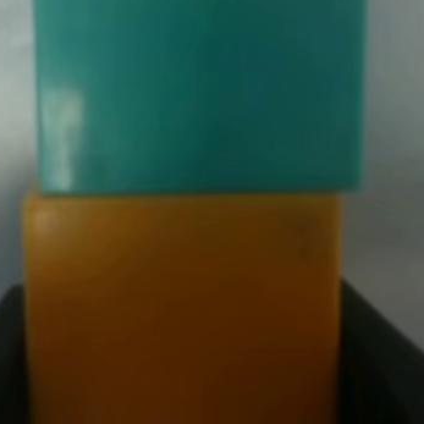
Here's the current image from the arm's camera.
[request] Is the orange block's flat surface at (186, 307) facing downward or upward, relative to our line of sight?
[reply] downward
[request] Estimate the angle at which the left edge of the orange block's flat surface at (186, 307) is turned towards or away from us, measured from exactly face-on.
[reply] 5 degrees towards us
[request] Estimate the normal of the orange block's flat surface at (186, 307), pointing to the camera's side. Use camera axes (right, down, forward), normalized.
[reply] (0.12, 0.29, -0.95)
